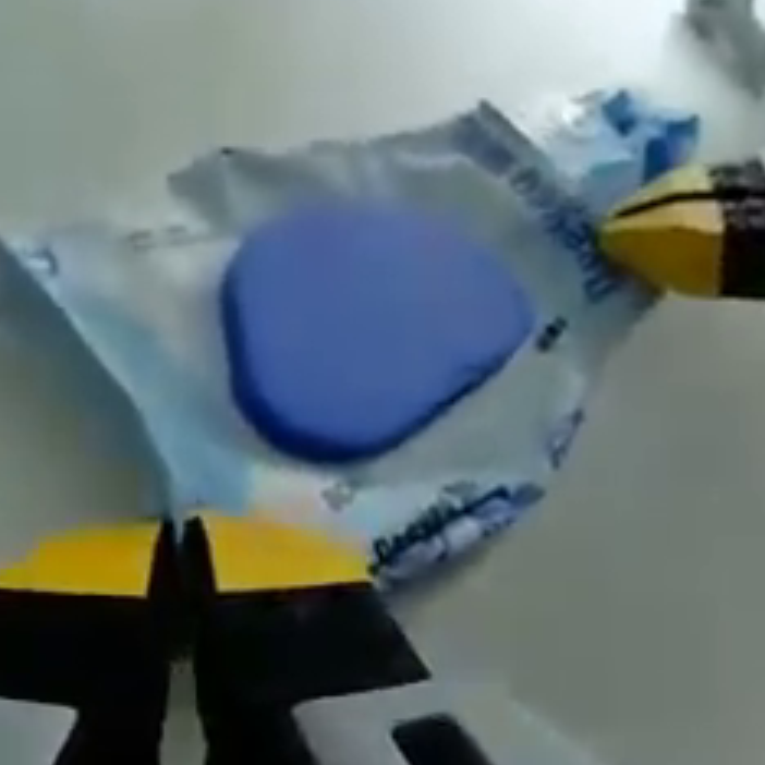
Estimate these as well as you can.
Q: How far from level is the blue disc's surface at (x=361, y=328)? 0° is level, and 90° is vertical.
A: 1°
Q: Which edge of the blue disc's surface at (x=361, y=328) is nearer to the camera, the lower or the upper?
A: the lower edge
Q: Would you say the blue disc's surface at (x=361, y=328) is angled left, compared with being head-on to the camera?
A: no
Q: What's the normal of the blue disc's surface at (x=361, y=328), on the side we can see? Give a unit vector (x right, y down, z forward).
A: x=0.49, y=-0.43, z=-0.76
